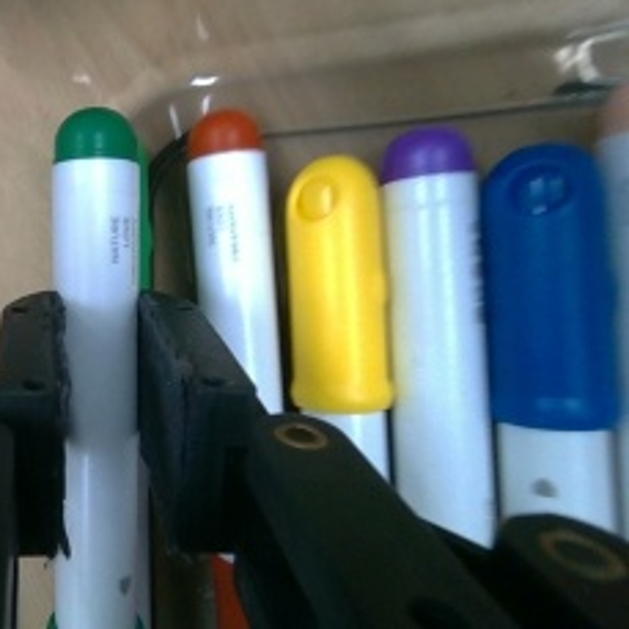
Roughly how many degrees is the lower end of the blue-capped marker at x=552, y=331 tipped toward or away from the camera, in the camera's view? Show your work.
Ends: lower x=565, y=524; upper x=540, y=145
Axis, upper to lower (right, down, forward): (0.04, 1.00, 0.02)
Result: away by 3°
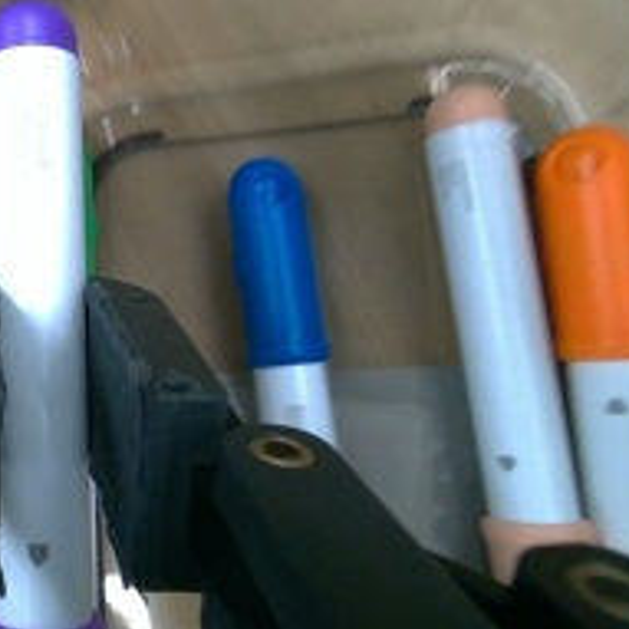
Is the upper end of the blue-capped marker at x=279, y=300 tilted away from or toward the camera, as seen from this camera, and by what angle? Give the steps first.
Ends: upper x=260, y=158; lower x=299, y=444
Axis, lower to upper (right, down, forward): (-0.12, -0.99, 0.07)
Result: away by 6°
